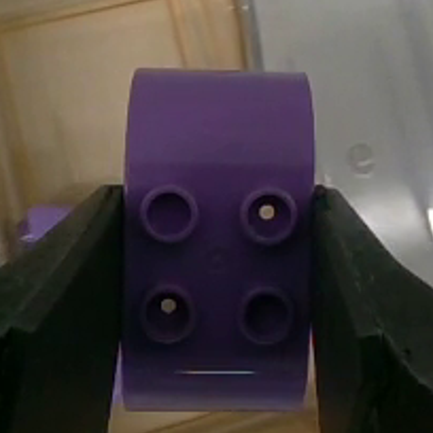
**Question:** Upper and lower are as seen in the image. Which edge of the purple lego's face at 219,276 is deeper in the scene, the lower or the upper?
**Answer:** the lower edge

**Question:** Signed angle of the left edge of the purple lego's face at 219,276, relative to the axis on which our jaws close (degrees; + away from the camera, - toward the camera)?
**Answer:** -3

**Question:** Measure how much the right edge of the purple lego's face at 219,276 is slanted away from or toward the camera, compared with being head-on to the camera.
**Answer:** 1 degree away from the camera

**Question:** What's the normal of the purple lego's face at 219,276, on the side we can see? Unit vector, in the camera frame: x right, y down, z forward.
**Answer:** [0.01, 0.16, -0.99]

